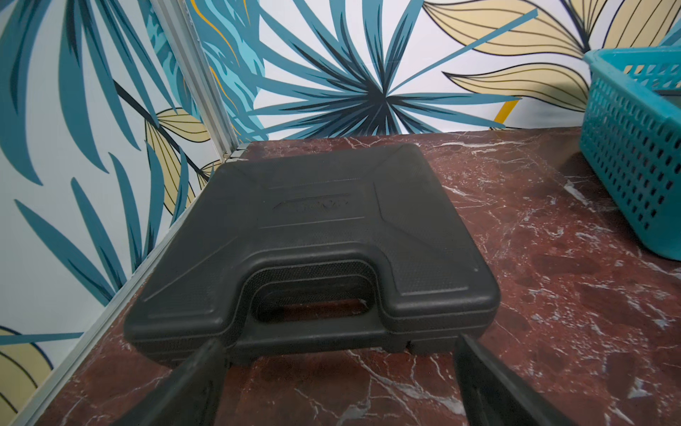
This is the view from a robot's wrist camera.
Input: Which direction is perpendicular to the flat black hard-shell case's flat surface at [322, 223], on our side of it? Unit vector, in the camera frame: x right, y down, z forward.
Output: [-0.10, -0.73, -0.67]
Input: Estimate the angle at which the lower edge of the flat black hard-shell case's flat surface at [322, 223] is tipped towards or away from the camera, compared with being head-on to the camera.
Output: Towards the camera by 46°
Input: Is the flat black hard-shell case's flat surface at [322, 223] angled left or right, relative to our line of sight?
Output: Left
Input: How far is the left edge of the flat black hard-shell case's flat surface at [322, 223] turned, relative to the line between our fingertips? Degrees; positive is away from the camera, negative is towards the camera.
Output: 5
